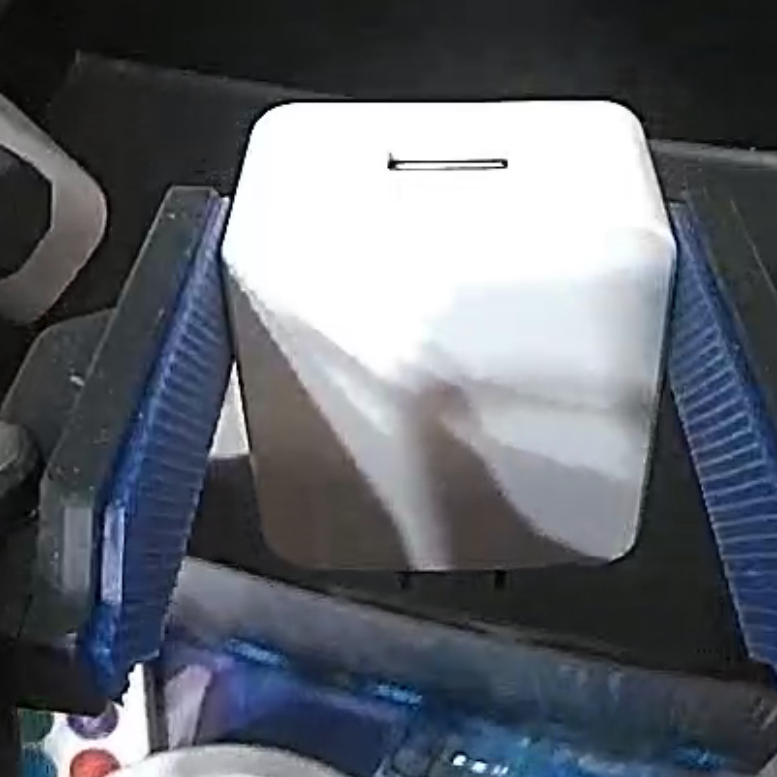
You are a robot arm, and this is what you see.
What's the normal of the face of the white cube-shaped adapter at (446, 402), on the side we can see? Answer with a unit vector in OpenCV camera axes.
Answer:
x=-0.03, y=0.68, z=-0.74
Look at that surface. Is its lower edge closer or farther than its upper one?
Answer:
farther
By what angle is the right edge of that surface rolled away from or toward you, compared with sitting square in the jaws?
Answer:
0 deg
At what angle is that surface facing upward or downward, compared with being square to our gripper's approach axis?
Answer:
down by 6 deg
